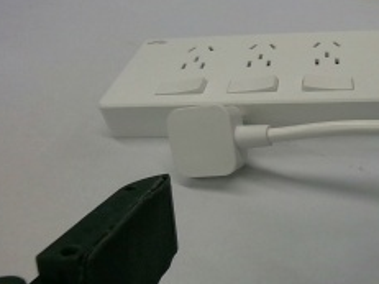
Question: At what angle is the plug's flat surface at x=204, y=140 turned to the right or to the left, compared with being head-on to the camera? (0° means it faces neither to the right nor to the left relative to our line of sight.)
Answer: To the left by 27 deg.

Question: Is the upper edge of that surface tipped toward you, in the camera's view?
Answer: Yes.

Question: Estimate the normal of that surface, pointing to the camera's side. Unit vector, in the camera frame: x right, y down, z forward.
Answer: (-0.48, 0.16, -0.86)

